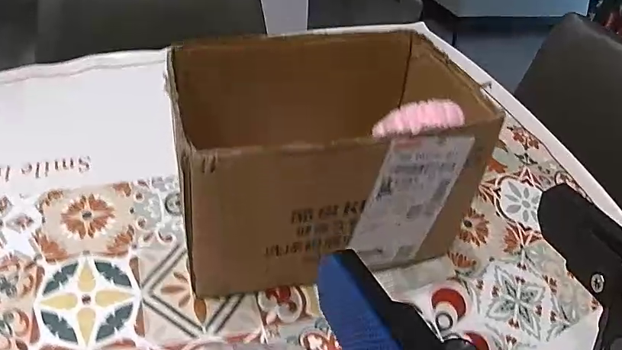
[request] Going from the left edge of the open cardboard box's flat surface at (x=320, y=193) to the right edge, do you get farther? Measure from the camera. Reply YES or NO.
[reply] YES
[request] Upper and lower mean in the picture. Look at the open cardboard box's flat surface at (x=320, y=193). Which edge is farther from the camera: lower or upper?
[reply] the lower edge
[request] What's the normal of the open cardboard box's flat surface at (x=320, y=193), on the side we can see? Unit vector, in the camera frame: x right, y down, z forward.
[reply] (0.29, 0.66, -0.69)
